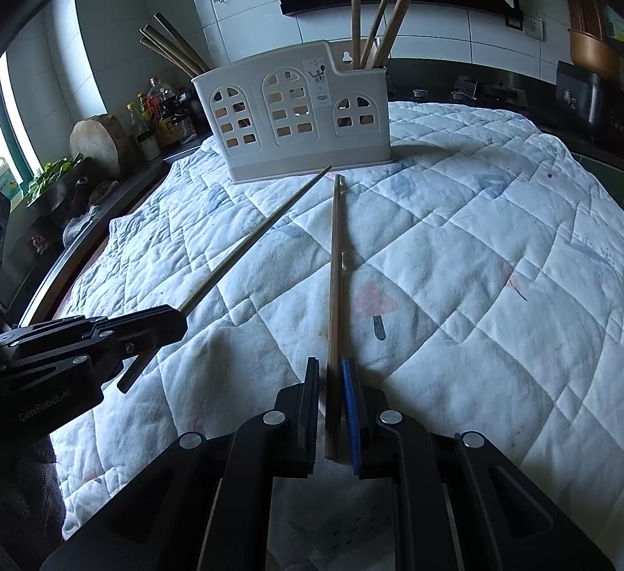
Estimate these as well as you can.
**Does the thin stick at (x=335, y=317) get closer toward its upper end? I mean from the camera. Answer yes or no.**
no

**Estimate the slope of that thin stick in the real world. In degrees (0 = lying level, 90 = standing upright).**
1 degree

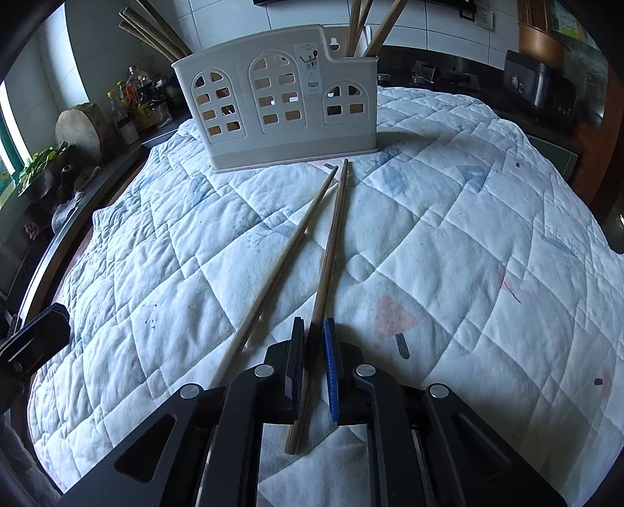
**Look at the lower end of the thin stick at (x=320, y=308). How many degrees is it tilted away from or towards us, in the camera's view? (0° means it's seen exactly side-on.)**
37 degrees towards

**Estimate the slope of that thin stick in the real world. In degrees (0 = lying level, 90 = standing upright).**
0 degrees

